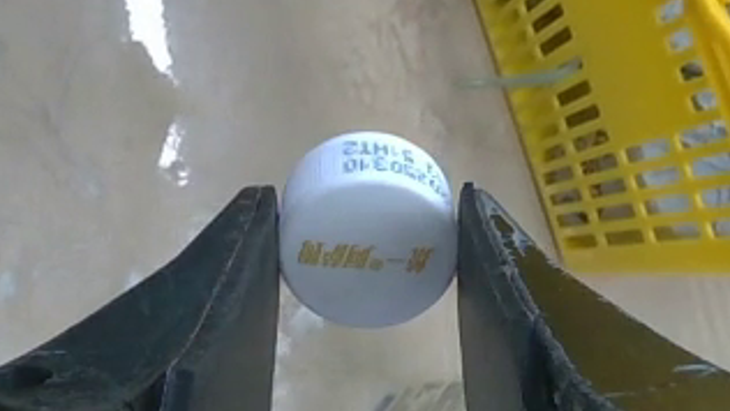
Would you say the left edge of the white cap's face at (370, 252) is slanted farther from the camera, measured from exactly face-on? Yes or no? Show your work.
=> Normal (right, down, forward): (0.12, 0.56, -0.82)
Result: no
